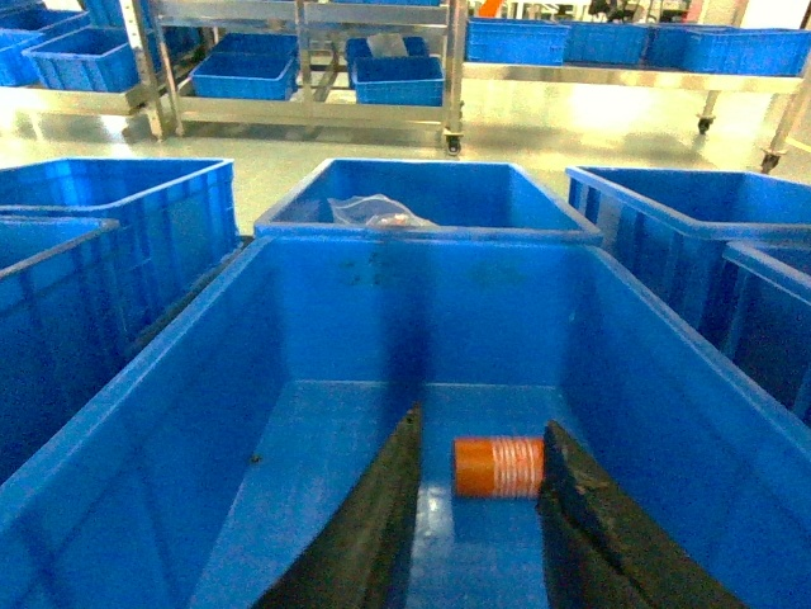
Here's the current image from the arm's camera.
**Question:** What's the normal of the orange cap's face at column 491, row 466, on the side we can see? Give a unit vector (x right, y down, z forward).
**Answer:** (0.12, -0.55, -0.82)

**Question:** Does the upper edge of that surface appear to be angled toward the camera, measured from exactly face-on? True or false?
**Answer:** False

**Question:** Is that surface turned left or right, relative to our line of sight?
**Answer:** Right

